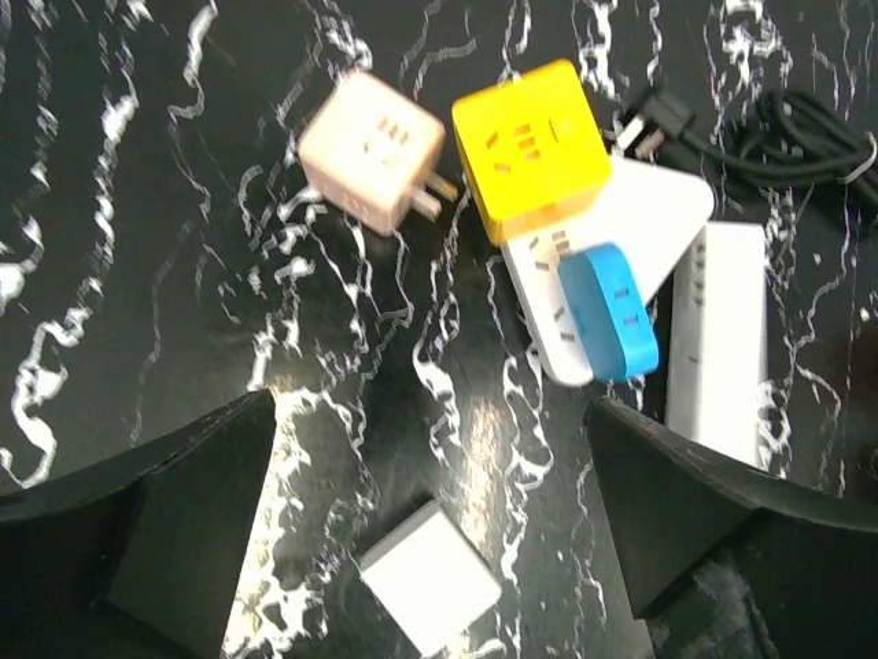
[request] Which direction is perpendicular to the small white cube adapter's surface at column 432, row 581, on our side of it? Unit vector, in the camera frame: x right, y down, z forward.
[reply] (0.11, -0.09, -0.99)
